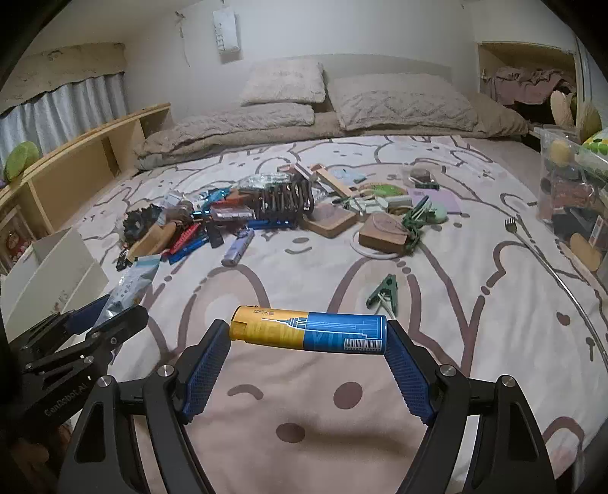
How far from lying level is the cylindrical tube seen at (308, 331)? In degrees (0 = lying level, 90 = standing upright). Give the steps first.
Ends: right (386, 336); left (230, 321)
Axis, left to right (right, down, forward): (0.97, 0.02, -0.23)
Up: (-0.14, -0.80, -0.58)
Result: 1°.
